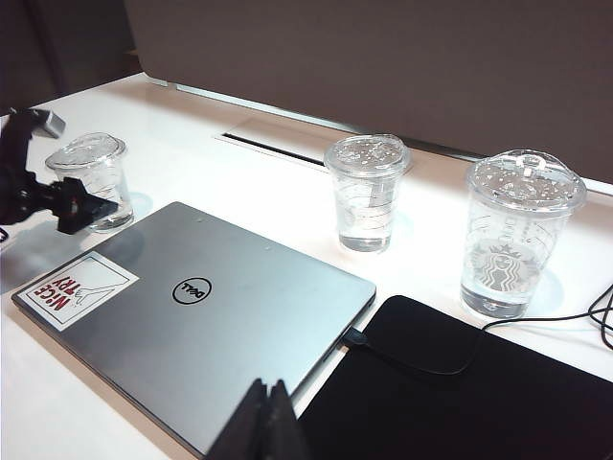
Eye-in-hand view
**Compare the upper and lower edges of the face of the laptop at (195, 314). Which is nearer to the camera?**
lower

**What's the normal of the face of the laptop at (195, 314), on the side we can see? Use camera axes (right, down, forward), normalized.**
(-0.05, -0.81, -0.59)

